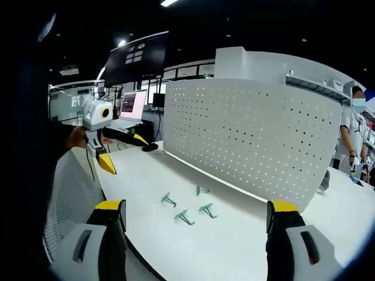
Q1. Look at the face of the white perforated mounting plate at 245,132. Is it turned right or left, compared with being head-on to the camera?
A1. Left

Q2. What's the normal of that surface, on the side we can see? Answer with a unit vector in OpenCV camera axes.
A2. [-0.70, 0.17, -0.69]

